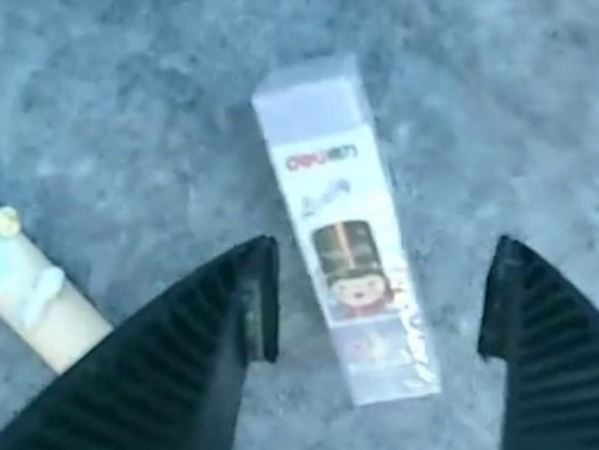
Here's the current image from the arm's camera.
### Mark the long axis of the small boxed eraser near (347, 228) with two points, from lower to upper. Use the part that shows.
(400, 403) and (297, 65)

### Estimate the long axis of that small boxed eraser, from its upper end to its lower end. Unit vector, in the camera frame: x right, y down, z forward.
(0.28, 0.83, 0.49)

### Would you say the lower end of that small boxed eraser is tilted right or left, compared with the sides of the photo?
right

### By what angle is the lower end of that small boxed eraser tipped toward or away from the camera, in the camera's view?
away from the camera by 32 deg

